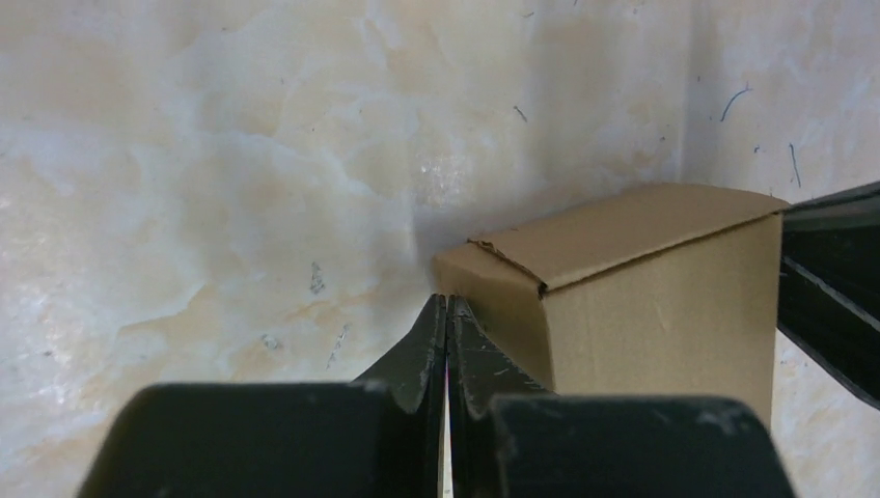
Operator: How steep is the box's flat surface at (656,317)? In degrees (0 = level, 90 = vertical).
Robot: 2°
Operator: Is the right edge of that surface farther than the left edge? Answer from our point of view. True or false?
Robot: true
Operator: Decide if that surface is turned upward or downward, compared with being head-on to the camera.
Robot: down
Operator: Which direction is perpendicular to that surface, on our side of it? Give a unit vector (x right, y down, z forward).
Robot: [0.34, 0.19, -0.92]
